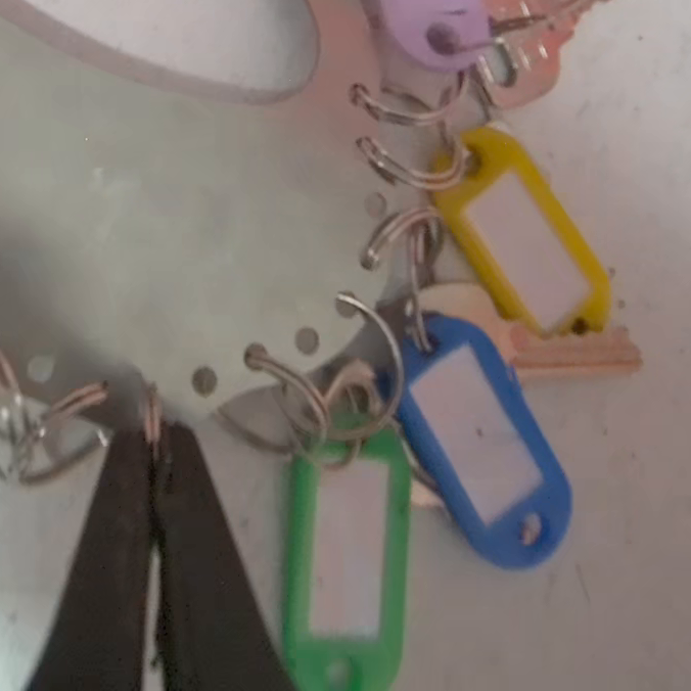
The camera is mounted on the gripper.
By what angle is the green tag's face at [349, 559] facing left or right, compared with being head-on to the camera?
Right by 28 degrees.
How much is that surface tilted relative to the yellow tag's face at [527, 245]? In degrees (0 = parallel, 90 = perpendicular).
2 degrees.
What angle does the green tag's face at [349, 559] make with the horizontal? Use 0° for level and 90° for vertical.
1 degree.
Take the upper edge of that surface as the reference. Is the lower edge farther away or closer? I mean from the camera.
Farther away.
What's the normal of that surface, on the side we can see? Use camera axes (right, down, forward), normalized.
x=0.45, y=0.20, z=-0.87
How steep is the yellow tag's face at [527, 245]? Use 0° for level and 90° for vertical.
3 degrees.
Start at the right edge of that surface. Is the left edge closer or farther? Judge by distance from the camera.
Closer.
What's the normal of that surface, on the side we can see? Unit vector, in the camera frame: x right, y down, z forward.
x=0.46, y=0.22, z=-0.86
